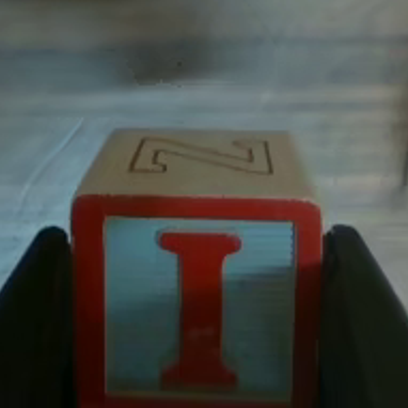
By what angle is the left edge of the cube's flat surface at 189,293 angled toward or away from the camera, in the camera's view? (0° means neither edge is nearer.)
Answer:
Toward by 2°
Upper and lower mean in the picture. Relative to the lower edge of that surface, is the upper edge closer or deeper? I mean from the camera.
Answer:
Closer
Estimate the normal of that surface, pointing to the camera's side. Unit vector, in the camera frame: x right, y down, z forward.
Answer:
x=0.05, y=0.31, z=-0.95
